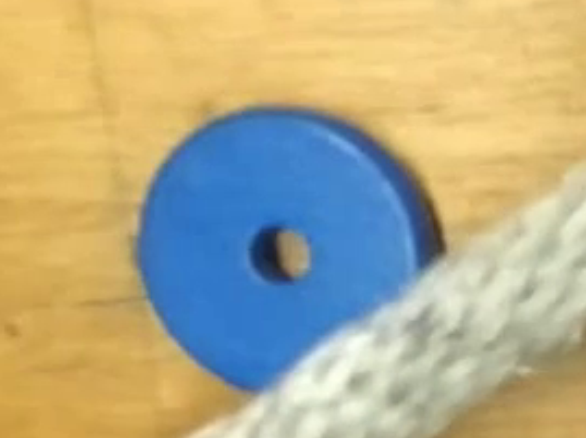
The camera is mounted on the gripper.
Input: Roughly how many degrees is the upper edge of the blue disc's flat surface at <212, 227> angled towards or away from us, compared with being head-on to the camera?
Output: 5° towards
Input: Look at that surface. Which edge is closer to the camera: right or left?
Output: right
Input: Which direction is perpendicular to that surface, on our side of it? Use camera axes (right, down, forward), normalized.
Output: [-0.29, 0.07, -0.95]
